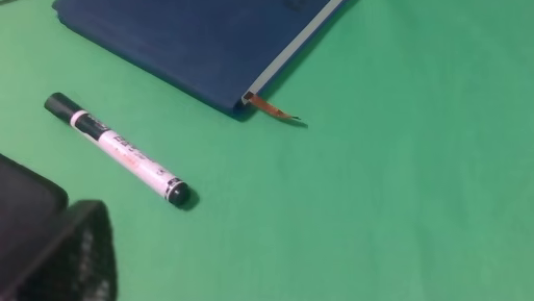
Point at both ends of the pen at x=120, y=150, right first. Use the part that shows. x=187, y=200 and x=49, y=97
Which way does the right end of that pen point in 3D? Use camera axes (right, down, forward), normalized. [0.72, 0.47, -0.51]
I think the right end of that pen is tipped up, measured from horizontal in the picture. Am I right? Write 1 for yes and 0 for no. 0
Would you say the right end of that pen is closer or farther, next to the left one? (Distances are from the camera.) closer
